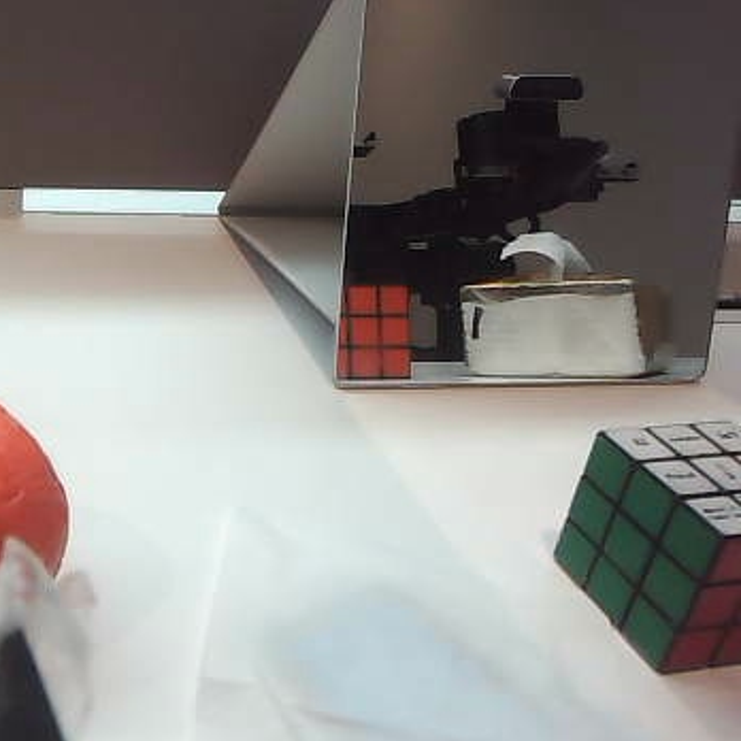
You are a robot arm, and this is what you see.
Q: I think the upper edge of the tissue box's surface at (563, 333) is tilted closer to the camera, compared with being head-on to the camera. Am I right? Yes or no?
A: Yes.
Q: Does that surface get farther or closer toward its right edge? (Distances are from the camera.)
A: Farther.
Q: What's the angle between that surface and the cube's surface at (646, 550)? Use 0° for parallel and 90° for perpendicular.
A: 85°.
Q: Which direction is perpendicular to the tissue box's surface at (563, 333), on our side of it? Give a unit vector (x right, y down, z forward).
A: [0.41, 0.25, -0.88]
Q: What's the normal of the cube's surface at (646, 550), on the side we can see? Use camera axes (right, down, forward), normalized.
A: [-0.87, 0.06, -0.49]
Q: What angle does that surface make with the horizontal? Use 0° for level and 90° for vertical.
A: 89°.
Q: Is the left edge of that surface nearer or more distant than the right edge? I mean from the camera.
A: More distant.
